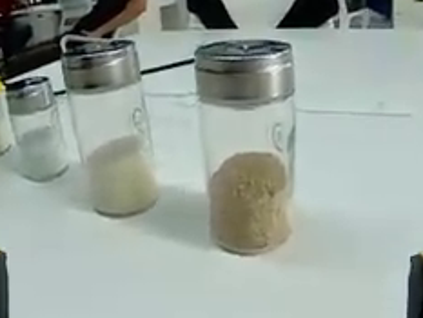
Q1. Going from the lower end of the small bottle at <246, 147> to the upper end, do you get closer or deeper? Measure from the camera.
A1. closer

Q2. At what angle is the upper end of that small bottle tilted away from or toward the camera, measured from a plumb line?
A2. away by 1°

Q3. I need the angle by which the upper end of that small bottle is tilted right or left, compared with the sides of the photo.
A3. left by 2°

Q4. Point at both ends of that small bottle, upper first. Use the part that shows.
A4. <241, 39> and <249, 254>

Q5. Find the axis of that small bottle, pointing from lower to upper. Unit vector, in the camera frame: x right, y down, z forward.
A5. x=-0.06, y=-0.90, z=-0.44

